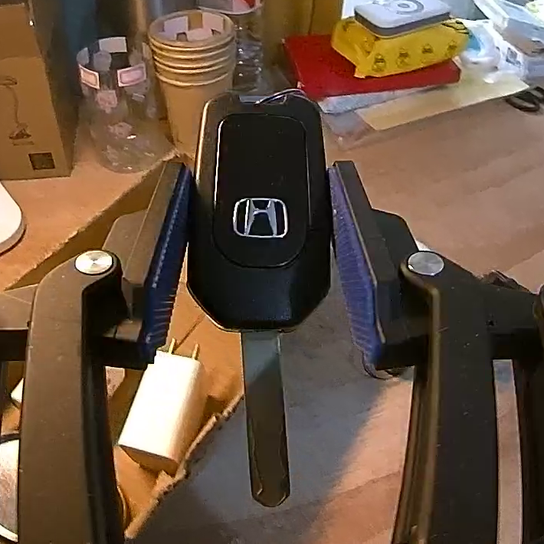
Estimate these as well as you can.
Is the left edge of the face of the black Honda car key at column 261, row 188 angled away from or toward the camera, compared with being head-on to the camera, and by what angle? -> Toward the camera by 7°.
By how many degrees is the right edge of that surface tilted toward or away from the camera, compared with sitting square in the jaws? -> Away from the camera by 5°.
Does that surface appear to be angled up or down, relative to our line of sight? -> Up.
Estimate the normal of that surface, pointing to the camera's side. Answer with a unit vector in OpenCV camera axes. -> x=0.12, y=-0.24, z=-0.96
